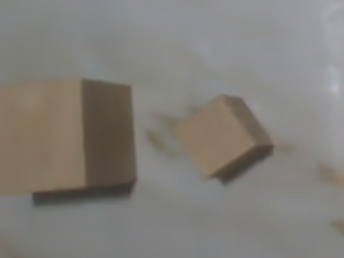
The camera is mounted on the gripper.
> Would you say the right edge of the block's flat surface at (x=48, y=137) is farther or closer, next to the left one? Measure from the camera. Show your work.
Normal (right, down, forward): (-0.38, -0.02, -0.92)
Result: closer
